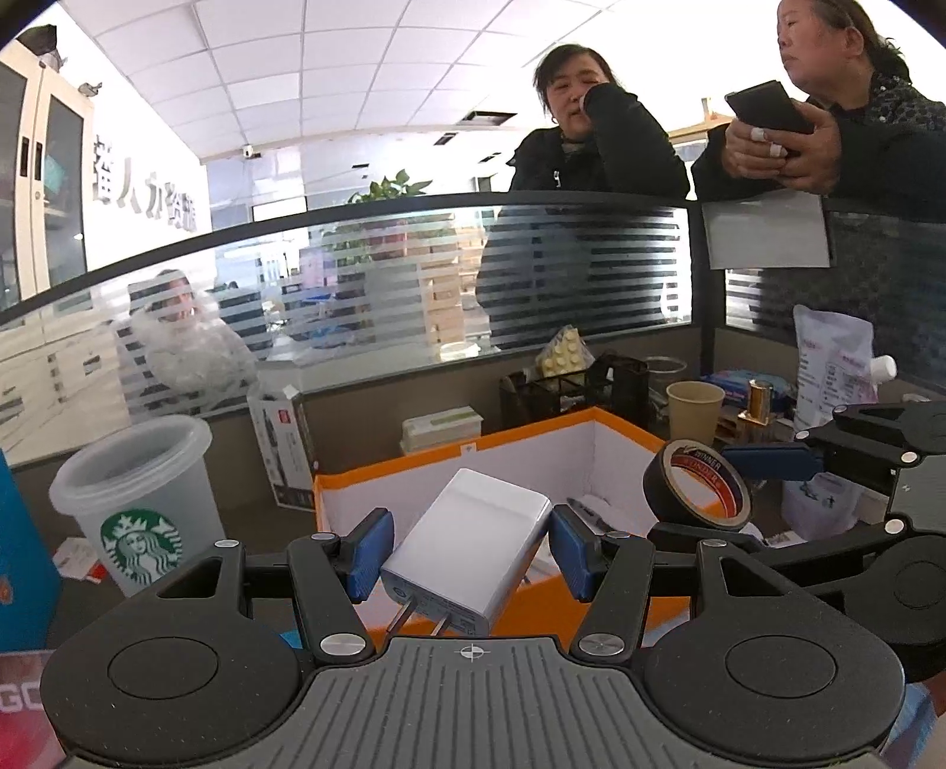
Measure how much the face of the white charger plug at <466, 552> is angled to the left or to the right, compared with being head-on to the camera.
to the left by 4 degrees
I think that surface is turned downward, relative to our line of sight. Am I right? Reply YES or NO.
NO
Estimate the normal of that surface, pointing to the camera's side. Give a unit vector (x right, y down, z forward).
x=-0.05, y=-0.83, z=-0.55
